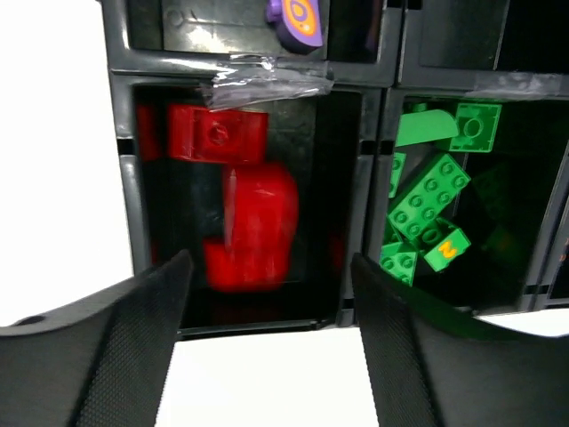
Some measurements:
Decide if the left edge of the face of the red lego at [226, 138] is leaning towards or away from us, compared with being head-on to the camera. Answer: towards
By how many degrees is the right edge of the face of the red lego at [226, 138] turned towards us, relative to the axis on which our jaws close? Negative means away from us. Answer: -18
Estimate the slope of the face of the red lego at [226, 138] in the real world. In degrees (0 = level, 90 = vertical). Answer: 10 degrees
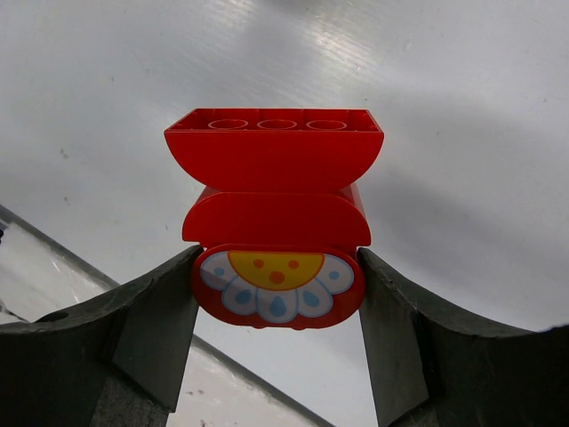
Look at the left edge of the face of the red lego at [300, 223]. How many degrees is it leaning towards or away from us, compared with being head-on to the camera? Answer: away by 1 degree
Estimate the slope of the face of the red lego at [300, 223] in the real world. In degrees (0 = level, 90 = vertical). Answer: 19 degrees
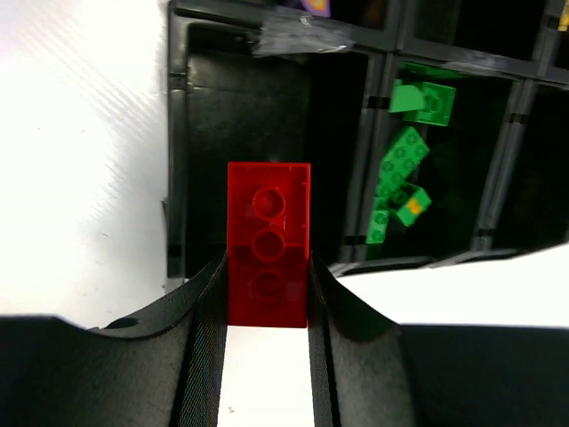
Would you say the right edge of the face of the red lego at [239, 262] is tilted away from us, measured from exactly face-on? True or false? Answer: false
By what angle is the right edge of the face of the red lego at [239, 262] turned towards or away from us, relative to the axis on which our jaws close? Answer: towards by 4 degrees
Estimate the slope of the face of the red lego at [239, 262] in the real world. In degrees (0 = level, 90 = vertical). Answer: 31 degrees
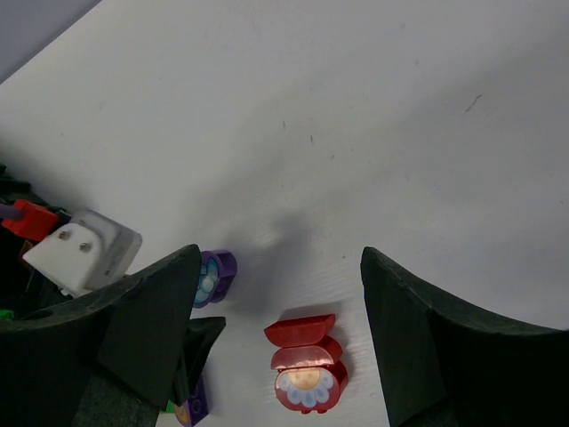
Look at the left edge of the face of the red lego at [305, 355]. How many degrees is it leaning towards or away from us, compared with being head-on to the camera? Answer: away by 20 degrees
